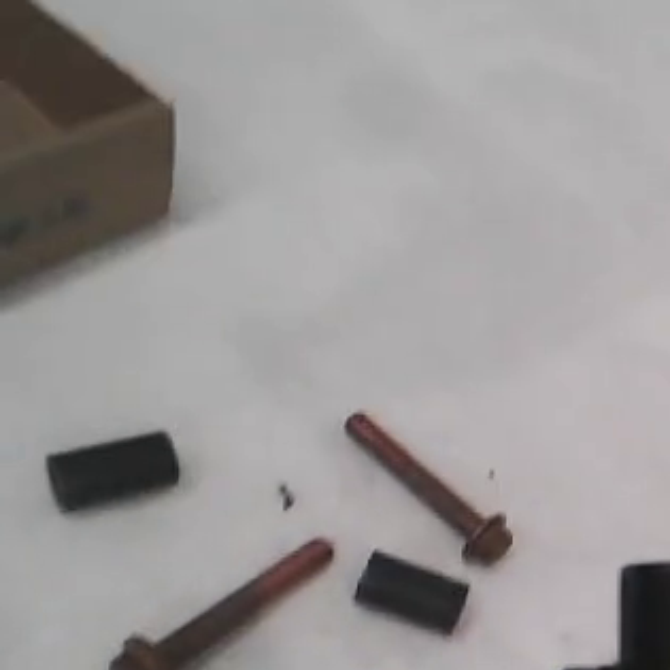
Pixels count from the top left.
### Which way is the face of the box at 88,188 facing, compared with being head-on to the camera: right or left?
right

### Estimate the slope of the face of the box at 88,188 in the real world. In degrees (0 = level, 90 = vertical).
88°

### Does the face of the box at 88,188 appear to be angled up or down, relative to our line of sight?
down

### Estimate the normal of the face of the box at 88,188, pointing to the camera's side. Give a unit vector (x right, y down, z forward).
x=0.69, y=0.60, z=-0.41

